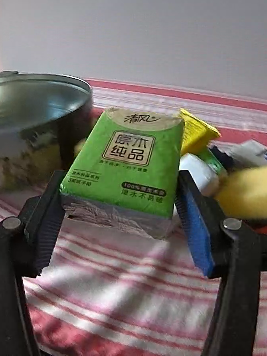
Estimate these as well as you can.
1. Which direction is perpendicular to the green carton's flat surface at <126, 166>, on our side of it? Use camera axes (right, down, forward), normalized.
[0.04, -0.61, -0.79]
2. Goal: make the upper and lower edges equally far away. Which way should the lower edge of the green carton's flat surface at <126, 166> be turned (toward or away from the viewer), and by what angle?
turn it 40 degrees away from the viewer
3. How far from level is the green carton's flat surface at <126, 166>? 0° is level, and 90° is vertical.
14 degrees
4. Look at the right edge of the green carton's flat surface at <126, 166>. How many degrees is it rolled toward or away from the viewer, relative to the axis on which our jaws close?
0 degrees
